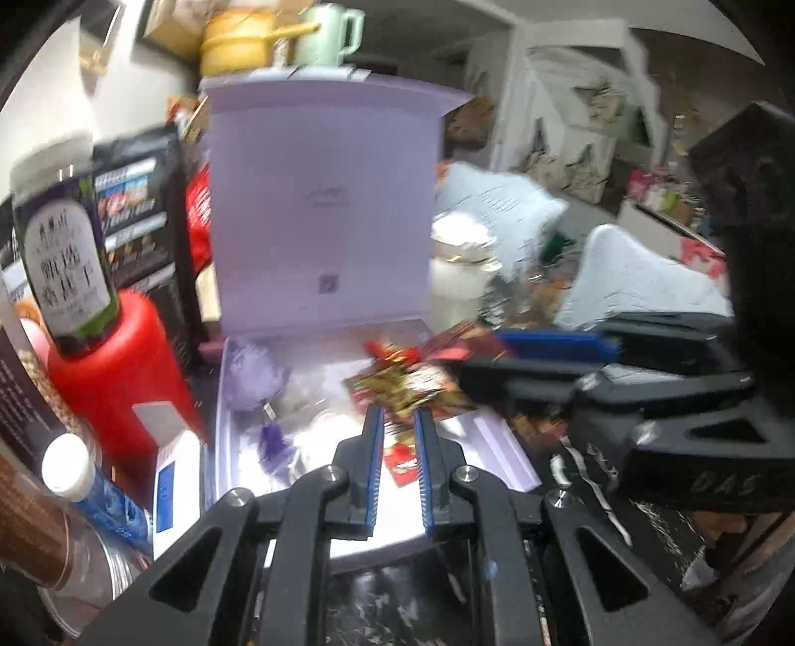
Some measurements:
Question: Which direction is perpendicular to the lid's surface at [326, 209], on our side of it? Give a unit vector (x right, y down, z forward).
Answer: (0.35, 0.40, -0.85)

